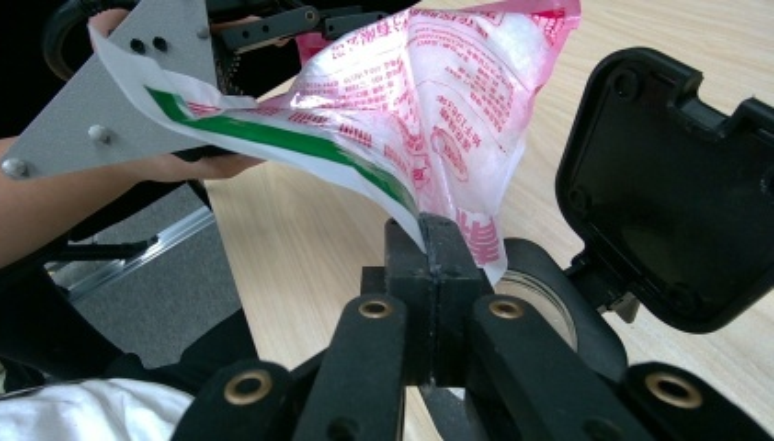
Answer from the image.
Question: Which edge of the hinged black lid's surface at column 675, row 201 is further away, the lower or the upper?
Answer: Lower

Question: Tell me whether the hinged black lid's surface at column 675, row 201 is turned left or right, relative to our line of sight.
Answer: Left

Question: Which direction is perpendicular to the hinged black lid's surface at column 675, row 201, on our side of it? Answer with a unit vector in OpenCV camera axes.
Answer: x=-0.93, y=0.33, z=-0.16

